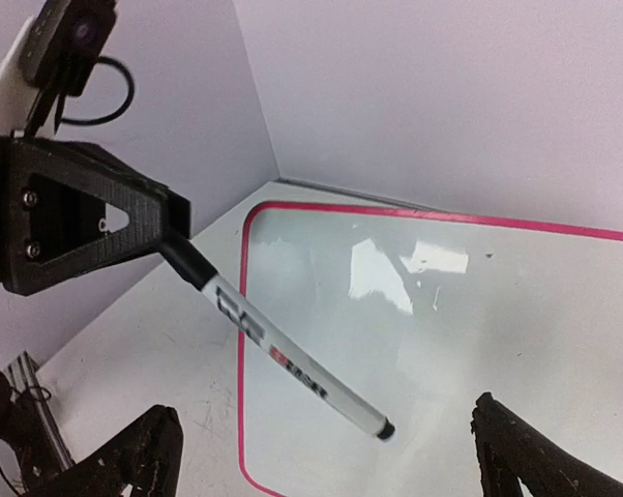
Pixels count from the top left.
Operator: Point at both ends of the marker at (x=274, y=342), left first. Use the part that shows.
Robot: (x=166, y=240) and (x=391, y=436)
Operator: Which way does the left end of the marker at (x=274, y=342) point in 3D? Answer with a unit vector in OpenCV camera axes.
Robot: (-0.73, -0.68, -0.04)
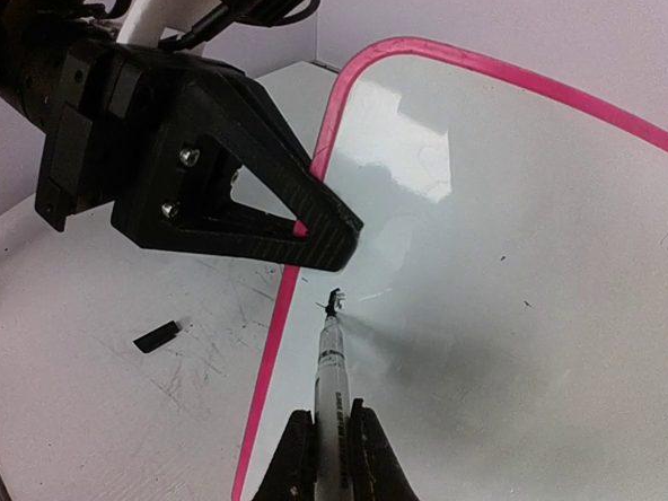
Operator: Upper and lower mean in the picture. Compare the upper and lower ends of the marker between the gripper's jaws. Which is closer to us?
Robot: lower
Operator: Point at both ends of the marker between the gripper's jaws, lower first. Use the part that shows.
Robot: (x=333, y=500) and (x=331, y=289)
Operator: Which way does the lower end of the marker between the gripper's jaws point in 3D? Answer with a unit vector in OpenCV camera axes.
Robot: (0.01, 0.35, -0.94)
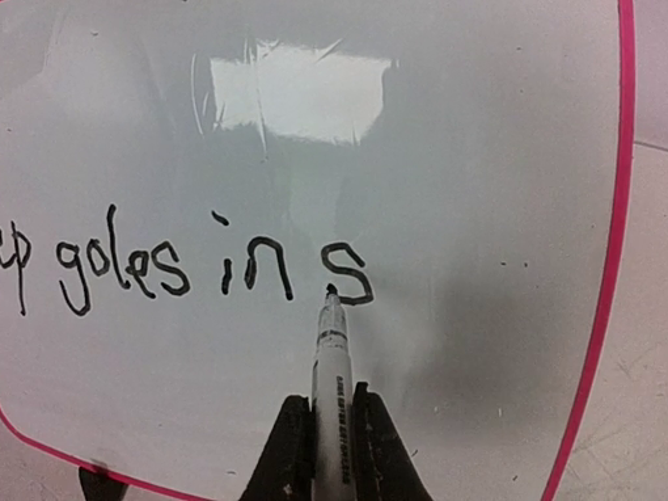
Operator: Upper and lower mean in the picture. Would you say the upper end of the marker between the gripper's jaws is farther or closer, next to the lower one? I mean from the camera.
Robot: farther
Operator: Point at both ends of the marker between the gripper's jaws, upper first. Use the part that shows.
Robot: (x=333, y=289) and (x=332, y=500)
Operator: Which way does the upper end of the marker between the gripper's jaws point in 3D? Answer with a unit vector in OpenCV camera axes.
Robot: (0.00, -0.28, 0.96)
